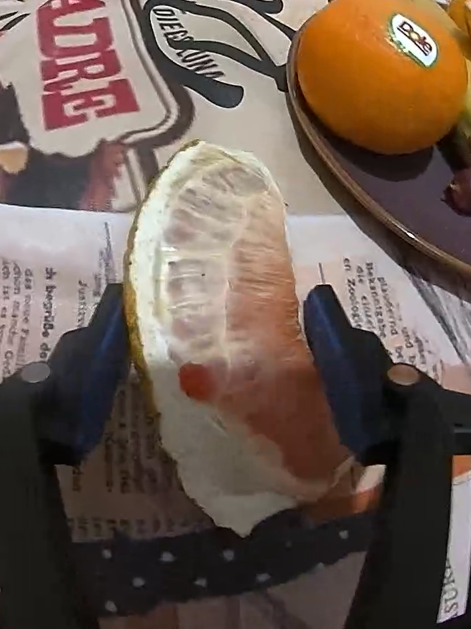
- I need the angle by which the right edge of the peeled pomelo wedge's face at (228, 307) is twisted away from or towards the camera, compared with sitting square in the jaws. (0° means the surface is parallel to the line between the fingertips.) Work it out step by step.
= Normal (right, down, forward): (0.32, -0.25, -0.91)
Line between the fingertips: (1.00, 0.00, 0.05)
Result: 16 degrees away from the camera
